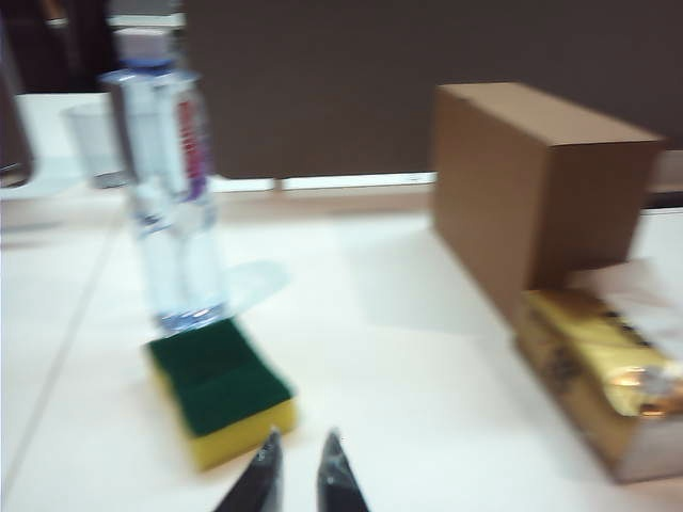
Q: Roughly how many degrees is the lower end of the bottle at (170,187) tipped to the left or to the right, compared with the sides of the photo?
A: Right by 9°.
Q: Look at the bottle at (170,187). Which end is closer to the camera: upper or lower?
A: Upper.
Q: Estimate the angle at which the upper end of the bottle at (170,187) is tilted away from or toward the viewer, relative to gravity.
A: Toward by 1°.
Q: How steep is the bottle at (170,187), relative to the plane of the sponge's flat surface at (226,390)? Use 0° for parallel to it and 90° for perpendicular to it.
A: 88°.
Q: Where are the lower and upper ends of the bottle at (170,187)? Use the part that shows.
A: (193,329) and (145,29)
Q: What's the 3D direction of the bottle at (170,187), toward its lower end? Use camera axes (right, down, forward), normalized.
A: x=-0.03, y=0.86, z=0.51
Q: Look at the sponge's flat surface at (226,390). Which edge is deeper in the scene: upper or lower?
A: Upper.
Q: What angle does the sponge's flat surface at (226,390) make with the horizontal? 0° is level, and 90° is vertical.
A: 1°.
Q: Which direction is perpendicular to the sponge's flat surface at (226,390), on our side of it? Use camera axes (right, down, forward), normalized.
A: x=0.04, y=-0.88, z=-0.47
